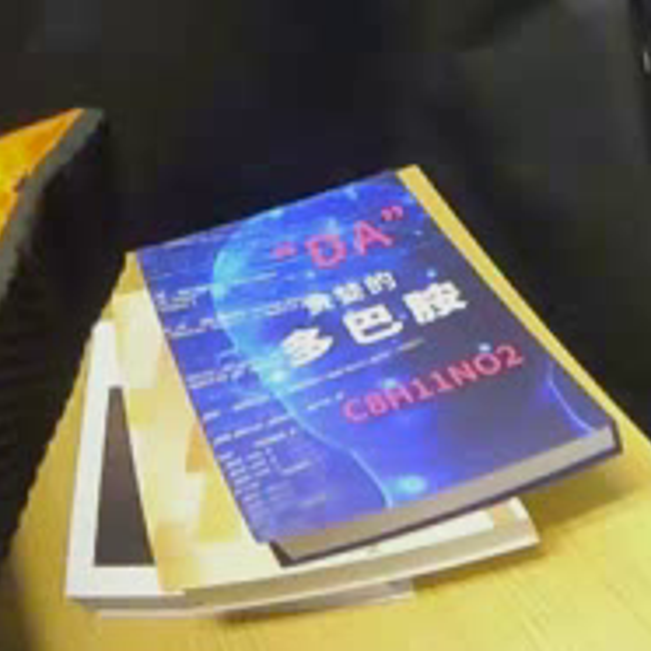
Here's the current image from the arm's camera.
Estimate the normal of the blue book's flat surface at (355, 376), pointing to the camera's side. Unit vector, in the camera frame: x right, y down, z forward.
x=-0.31, y=-0.61, z=-0.73

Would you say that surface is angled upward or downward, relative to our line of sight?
Up.

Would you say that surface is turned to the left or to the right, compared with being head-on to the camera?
Left.

